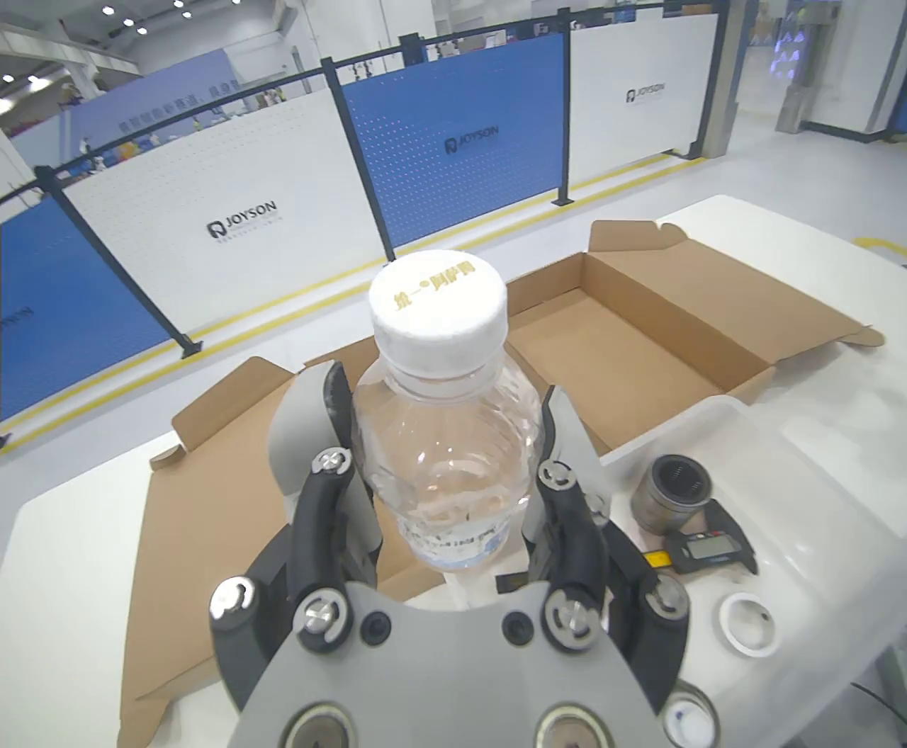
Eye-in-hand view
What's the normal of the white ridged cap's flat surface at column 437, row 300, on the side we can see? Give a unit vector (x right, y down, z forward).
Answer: [-0.02, -0.57, -0.82]
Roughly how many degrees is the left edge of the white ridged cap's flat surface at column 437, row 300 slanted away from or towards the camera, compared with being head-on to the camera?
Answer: away by 5 degrees
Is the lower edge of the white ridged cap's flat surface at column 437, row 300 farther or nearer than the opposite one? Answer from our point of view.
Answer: nearer
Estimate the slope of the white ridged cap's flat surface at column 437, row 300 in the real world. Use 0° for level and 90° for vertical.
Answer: 12 degrees
